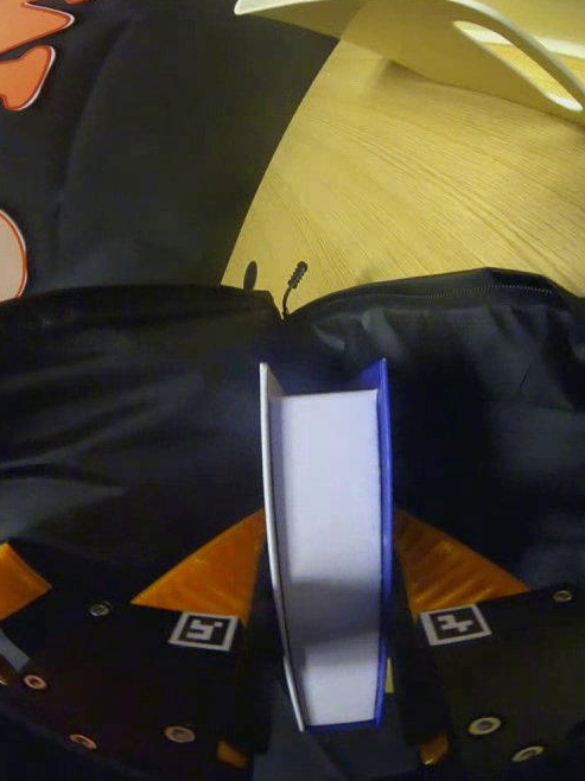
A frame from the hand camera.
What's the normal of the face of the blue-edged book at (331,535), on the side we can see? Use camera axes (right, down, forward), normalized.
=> (-0.13, -0.13, -0.98)
